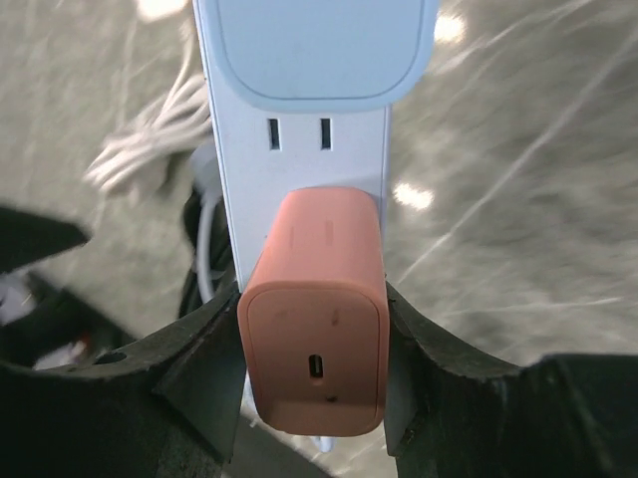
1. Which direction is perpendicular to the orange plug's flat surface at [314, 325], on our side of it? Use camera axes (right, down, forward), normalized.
[-0.10, 0.49, -0.86]
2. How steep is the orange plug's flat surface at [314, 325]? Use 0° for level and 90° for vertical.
26 degrees.
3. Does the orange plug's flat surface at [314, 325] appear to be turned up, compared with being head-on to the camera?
No.
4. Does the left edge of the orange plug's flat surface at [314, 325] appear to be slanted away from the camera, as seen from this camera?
Yes.
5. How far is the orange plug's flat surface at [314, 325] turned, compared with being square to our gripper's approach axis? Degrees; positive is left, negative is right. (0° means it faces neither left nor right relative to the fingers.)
4
